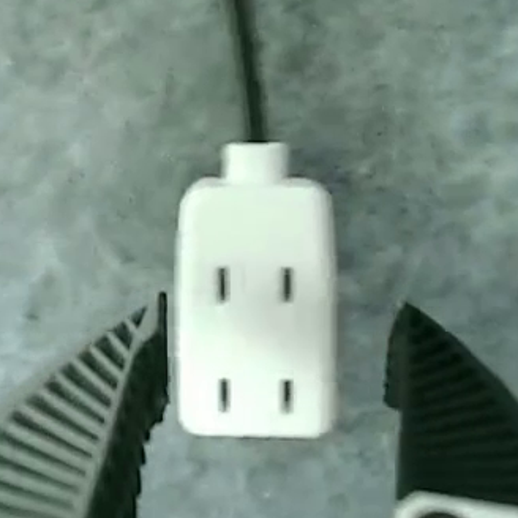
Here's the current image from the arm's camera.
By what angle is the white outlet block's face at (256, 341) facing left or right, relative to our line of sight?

left by 1°

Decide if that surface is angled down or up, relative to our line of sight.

down

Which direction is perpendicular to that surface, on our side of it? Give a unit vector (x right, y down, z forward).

x=-0.02, y=0.20, z=-0.98

